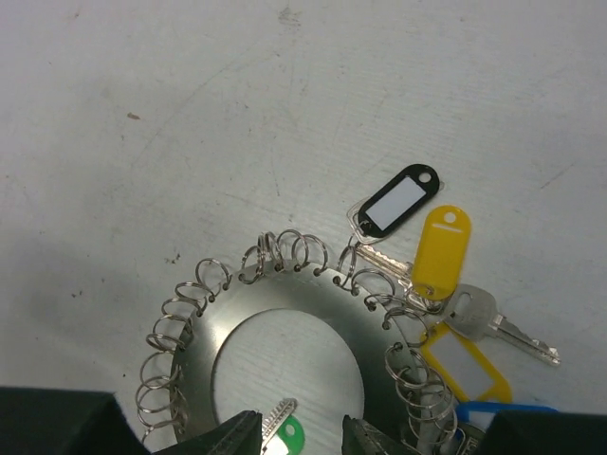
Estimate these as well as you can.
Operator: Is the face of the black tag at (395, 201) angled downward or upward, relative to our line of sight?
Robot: Up.
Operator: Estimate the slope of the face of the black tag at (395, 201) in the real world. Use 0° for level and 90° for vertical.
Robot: 1 deg.
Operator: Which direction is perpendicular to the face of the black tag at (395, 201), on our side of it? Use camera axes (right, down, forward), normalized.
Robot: (-0.30, -0.16, -0.94)
